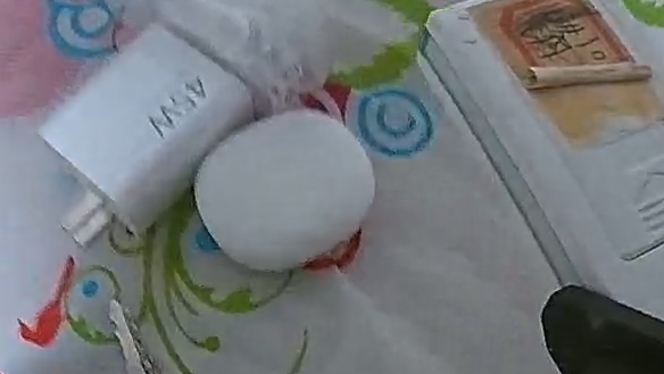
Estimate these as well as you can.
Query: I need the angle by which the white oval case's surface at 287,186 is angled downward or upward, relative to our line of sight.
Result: upward by 23°
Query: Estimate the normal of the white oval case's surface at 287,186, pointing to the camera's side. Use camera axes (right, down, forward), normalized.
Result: (0.05, -0.39, -0.92)
